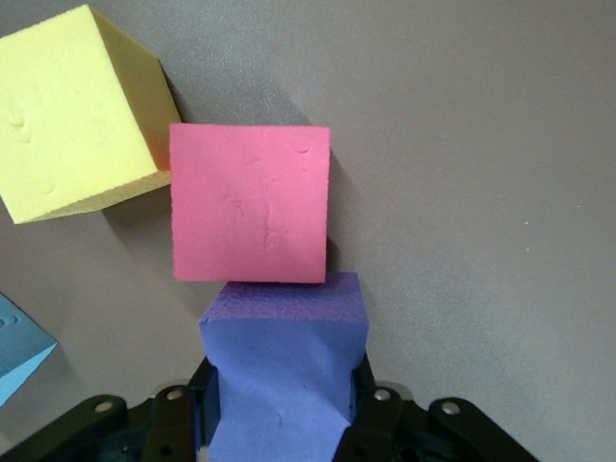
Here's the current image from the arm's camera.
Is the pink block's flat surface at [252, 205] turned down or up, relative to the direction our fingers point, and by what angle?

down by 3°

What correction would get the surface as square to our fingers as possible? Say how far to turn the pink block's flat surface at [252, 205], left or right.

turn it left by 1°

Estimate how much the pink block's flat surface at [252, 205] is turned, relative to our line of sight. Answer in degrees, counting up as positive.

-4

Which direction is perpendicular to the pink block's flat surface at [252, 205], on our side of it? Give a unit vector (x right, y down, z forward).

(0.00, 0.14, -0.99)

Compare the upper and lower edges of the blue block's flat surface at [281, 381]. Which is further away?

lower

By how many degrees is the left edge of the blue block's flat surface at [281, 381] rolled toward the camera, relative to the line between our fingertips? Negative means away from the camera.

0

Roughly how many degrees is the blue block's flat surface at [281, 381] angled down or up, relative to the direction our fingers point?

down by 5°

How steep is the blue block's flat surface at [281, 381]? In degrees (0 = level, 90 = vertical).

0°

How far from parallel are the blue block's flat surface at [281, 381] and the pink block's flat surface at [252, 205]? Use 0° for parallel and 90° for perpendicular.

2°

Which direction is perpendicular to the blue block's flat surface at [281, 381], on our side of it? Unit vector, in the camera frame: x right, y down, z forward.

(-0.01, 0.16, -0.99)

